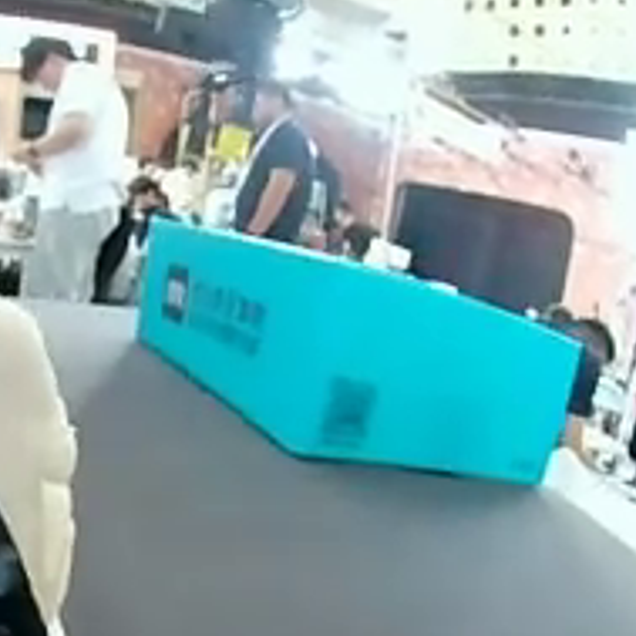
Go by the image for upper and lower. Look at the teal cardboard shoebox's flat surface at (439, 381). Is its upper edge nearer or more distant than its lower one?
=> nearer
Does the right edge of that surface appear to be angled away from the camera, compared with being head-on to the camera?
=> yes
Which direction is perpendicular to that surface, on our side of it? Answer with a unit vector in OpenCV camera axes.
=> [0.53, 0.21, -0.82]
